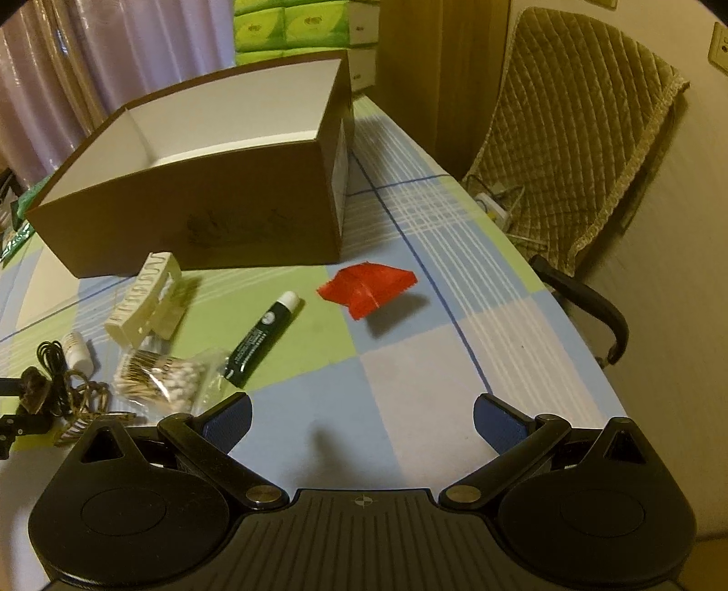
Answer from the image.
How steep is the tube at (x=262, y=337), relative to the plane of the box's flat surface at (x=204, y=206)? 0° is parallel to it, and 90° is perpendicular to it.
59°
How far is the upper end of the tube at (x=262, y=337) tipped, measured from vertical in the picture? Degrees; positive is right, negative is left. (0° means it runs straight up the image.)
38
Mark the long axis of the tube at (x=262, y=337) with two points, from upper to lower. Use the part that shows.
(x=297, y=294) and (x=228, y=382)
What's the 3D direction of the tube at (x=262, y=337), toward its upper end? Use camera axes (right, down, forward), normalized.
x=0.54, y=-0.74, z=0.40
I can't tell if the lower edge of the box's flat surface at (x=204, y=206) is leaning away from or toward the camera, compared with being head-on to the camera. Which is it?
away
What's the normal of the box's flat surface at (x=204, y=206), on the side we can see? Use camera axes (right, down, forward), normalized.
x=-0.03, y=0.83, z=-0.56
